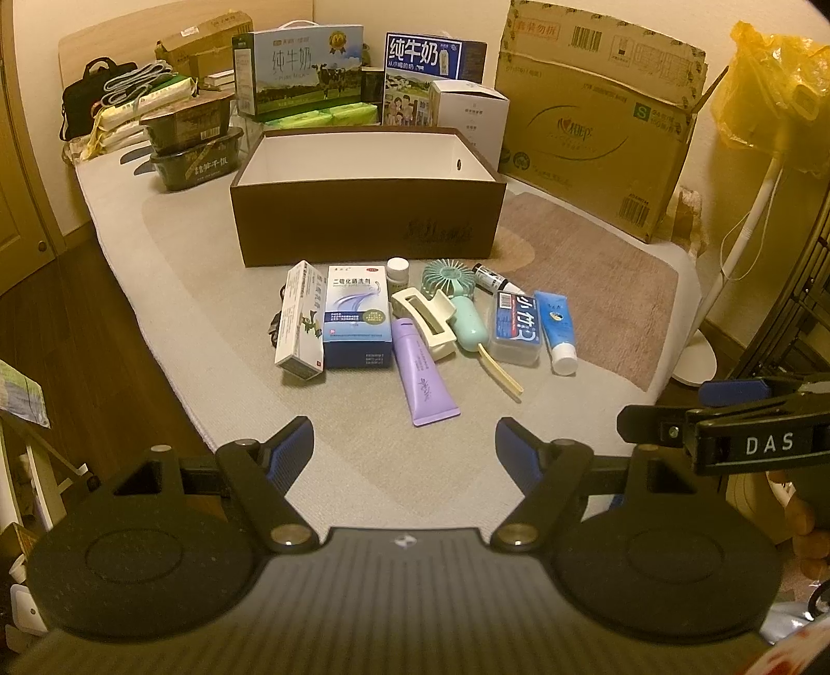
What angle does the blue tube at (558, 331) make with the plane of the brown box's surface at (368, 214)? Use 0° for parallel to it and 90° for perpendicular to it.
66 deg.
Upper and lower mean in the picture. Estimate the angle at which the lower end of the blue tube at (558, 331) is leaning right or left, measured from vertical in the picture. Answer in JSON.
{"direction": "right", "degrees": 11}
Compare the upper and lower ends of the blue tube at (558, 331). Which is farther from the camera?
Upper.
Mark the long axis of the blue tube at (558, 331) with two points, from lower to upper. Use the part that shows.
(566, 375) and (549, 288)
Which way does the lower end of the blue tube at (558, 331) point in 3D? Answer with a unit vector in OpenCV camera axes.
(-0.20, 0.57, -0.80)
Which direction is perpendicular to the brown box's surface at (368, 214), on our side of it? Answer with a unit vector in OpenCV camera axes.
(0.16, 0.73, -0.67)
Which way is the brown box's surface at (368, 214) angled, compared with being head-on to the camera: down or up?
Down.
